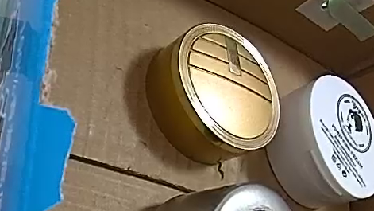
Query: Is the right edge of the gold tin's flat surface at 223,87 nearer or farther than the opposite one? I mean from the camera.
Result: Farther.
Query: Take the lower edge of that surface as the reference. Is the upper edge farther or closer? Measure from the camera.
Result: Farther.
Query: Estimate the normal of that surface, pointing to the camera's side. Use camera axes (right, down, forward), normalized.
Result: [0.54, -0.34, -0.77]
